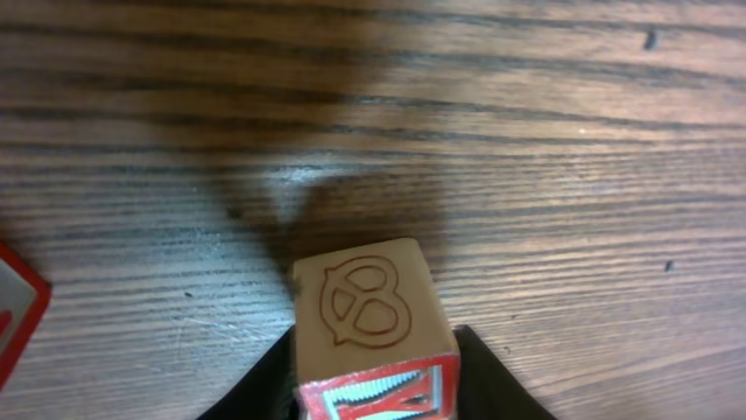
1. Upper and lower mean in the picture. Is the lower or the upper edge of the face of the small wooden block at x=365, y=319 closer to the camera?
The lower edge
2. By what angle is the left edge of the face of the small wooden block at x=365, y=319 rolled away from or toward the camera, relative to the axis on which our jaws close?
5° away from the camera
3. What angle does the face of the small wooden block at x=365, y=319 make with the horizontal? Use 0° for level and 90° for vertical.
84°
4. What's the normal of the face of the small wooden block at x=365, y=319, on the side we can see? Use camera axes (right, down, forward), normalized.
[-0.08, -0.71, -0.70]
